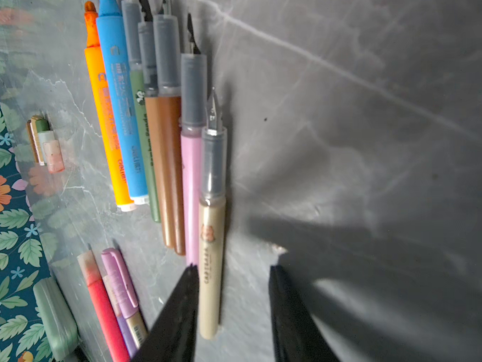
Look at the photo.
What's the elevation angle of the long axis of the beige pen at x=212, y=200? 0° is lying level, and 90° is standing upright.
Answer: 1°
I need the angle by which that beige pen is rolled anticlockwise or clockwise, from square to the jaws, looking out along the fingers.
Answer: clockwise by 3°
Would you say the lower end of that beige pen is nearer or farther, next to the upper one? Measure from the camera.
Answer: farther
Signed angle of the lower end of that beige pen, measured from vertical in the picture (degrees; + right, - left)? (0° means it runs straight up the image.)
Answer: -2
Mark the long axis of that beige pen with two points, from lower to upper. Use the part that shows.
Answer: x=209, y=339 and x=216, y=88
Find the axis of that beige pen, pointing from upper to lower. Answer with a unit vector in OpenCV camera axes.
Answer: x=-0.07, y=0.89, z=0.45
